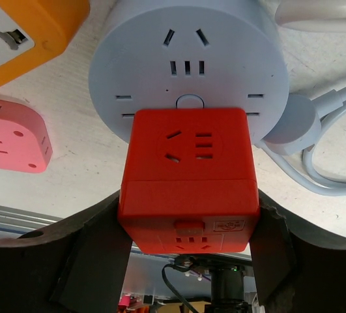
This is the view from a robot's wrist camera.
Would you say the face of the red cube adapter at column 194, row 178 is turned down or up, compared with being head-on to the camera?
up
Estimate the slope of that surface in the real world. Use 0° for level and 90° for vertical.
85 degrees
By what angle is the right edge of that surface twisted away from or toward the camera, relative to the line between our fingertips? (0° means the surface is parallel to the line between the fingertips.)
toward by 1 degree
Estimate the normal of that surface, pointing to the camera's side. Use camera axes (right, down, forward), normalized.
x=-0.11, y=-0.52, z=-0.85
